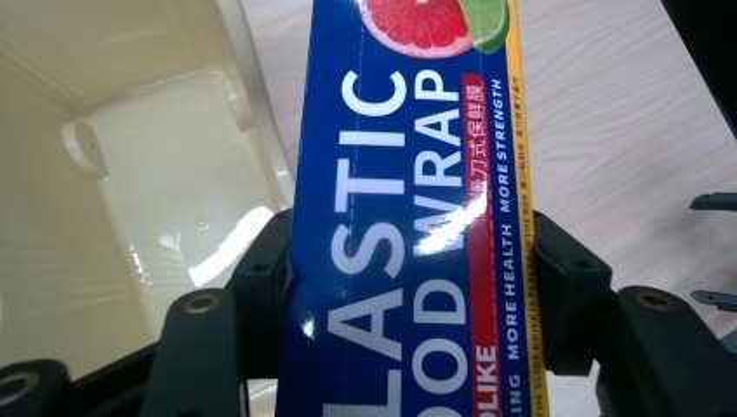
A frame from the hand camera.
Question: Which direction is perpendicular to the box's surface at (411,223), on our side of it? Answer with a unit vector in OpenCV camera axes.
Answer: (0.04, -0.26, -0.96)

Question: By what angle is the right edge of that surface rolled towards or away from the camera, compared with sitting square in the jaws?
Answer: Away by 2 degrees.

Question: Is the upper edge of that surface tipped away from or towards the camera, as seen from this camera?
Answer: Away.

